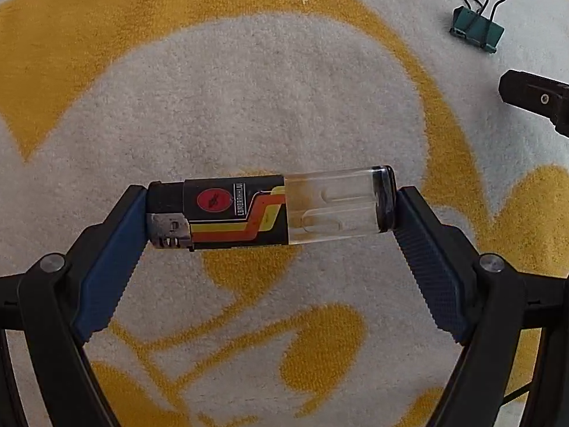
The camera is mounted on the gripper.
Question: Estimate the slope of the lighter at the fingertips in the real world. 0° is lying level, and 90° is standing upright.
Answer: 3 degrees

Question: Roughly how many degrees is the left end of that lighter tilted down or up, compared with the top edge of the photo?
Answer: Down by 5 degrees

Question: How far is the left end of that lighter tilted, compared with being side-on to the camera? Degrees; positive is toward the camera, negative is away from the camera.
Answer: 2

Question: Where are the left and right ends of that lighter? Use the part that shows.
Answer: (x=146, y=217) and (x=397, y=196)

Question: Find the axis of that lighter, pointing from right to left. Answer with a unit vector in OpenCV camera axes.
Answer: x=-0.99, y=0.09, z=-0.07

